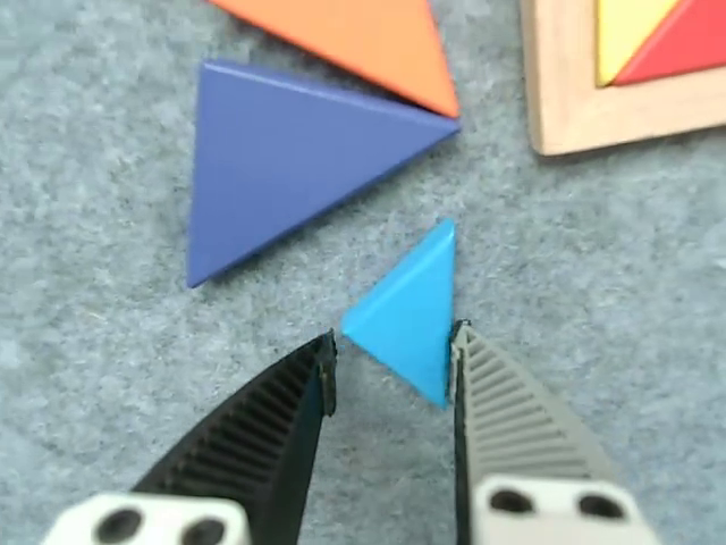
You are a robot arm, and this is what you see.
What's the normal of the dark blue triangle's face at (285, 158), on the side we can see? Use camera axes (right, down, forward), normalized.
(-0.03, 0.47, -0.88)

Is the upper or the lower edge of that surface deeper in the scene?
the lower edge

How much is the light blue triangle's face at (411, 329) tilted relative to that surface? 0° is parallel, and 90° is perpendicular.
3 degrees

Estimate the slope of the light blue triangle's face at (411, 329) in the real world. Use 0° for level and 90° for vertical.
2 degrees

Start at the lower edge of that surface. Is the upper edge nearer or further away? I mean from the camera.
nearer

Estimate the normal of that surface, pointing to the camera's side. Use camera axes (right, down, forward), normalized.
(-0.03, 0.42, -0.91)

